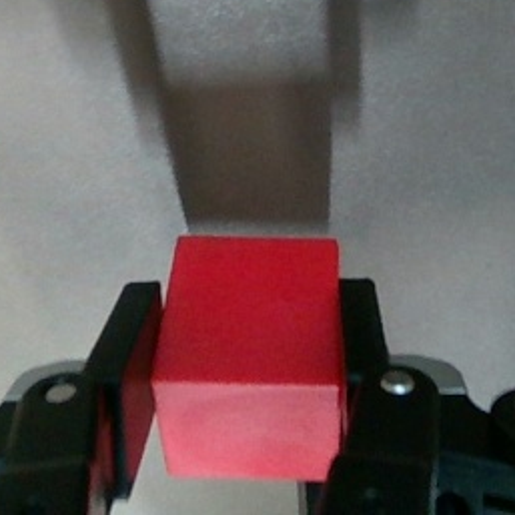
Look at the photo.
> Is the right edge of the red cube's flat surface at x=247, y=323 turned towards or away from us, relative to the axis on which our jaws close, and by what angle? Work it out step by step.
Normal (right, down, forward): x=-0.07, y=-0.68, z=-0.73
Line between the fingertips: x=1.00, y=-0.01, z=-0.05
Result: towards by 2 degrees
